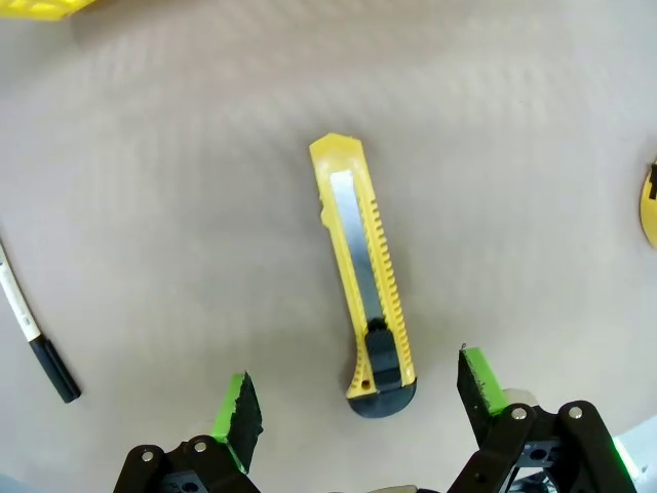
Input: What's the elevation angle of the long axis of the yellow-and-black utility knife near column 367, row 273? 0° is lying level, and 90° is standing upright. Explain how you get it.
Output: Ends: lower column 396, row 414; upper column 334, row 132
Axis, upper to lower (right, down, forward): [0.23, 0.96, 0.17]
Up: [-0.02, 0.25, -0.97]
Result: 5 degrees
